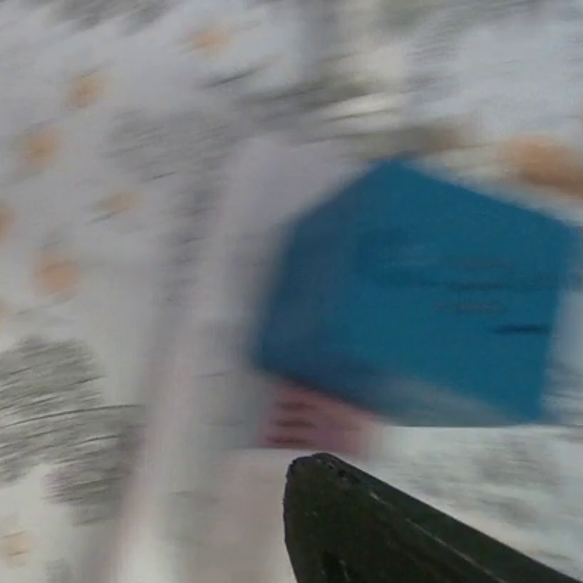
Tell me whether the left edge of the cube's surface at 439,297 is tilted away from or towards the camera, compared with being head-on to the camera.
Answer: Towards
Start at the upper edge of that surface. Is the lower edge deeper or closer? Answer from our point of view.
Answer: Closer
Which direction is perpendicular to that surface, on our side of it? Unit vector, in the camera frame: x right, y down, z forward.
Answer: [0.41, -0.18, -0.90]
